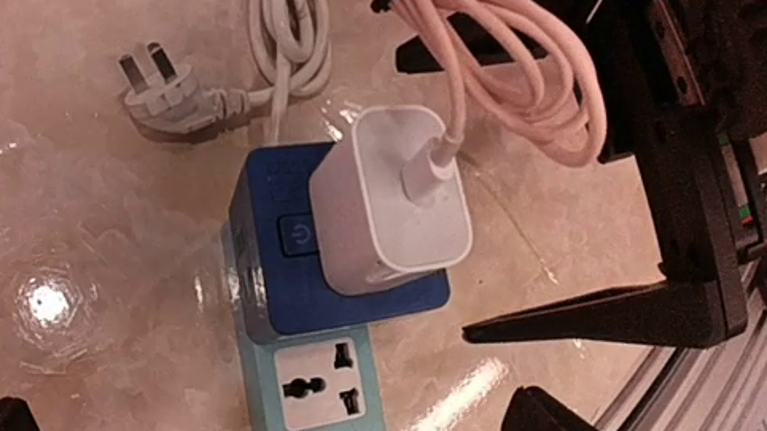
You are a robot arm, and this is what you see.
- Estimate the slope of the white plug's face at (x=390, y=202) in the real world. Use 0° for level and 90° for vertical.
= 3 degrees.
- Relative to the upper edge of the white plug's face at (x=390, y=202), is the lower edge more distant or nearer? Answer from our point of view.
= Nearer.
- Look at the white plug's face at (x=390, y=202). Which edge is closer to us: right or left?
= The left edge.
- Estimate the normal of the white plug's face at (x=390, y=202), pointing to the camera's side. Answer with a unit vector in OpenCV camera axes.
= [0.36, -0.25, -0.90]
